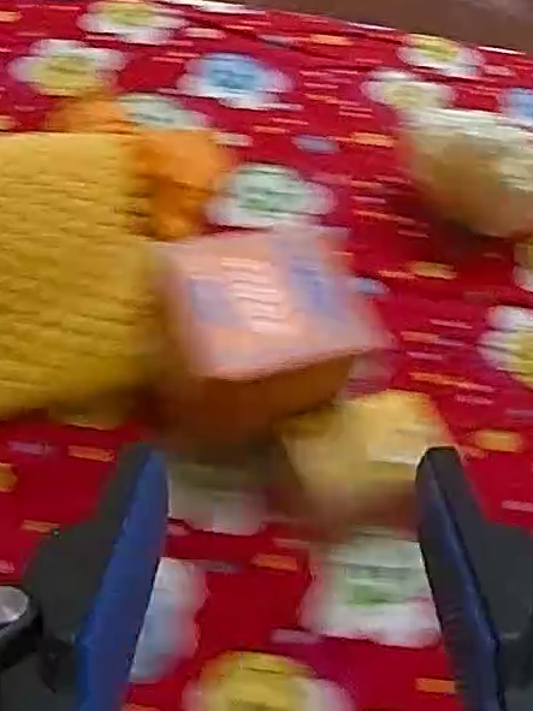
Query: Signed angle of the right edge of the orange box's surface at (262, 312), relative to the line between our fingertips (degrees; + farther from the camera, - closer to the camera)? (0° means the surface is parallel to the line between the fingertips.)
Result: 14
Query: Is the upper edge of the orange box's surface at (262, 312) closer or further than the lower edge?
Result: Further
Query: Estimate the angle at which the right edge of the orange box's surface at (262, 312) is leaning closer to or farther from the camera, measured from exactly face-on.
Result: 15 deg farther
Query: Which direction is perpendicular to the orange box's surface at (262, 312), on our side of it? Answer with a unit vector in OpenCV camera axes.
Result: [0.22, -0.53, -0.82]
